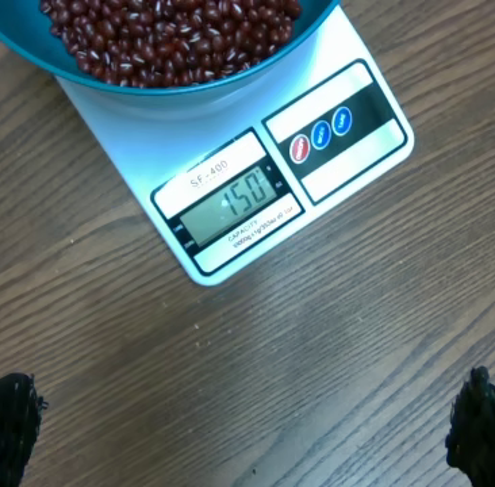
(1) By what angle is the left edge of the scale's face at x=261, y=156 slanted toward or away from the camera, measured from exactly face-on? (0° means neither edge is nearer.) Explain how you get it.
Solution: Normal (right, down, forward): [0.11, 0.11, -0.99]
Result: 8 degrees toward
